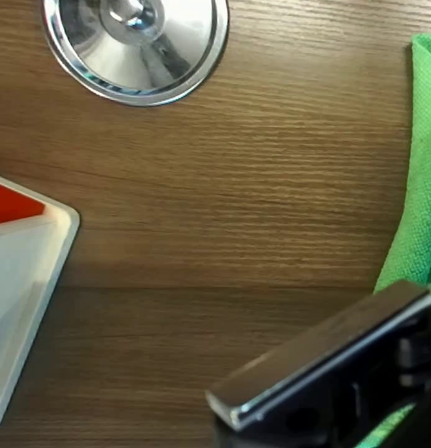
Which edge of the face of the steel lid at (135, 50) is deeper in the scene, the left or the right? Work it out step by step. Normal (right, down, forward): (-0.29, 0.21, -0.94)
Result: left
